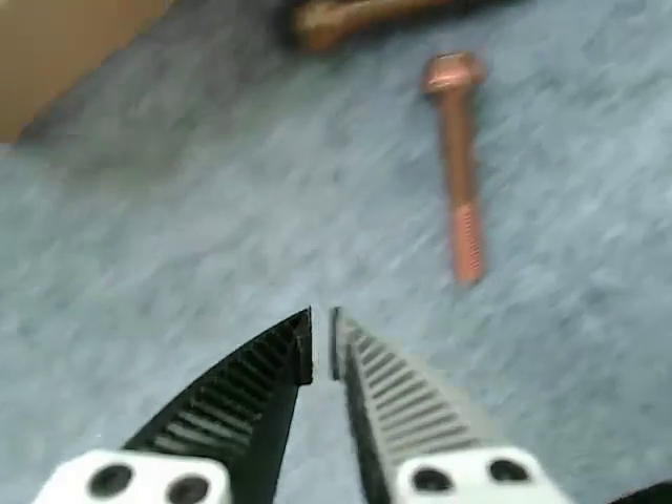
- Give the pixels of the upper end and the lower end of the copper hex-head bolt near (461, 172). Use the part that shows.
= (450, 53) and (471, 283)
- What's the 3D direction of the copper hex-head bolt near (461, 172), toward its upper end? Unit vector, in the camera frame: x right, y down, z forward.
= x=-0.19, y=-0.90, z=-0.39
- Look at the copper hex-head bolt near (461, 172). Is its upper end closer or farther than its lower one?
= closer
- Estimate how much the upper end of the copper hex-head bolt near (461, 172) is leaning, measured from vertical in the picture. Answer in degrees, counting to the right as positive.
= -5
